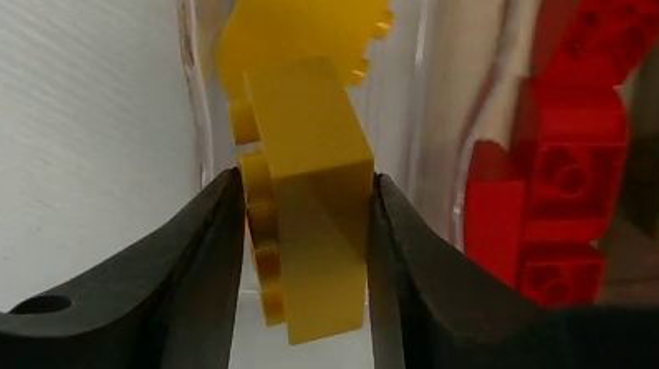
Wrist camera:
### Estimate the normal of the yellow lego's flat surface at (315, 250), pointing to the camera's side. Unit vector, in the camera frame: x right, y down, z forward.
x=0.19, y=0.68, z=-0.70

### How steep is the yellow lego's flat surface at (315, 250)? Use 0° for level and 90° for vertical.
17 deg.

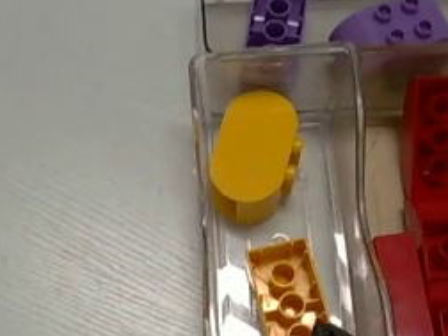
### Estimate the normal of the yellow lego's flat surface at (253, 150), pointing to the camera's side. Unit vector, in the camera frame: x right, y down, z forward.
x=0.02, y=-0.40, z=-0.92

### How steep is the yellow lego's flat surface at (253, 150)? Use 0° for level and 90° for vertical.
2 deg.

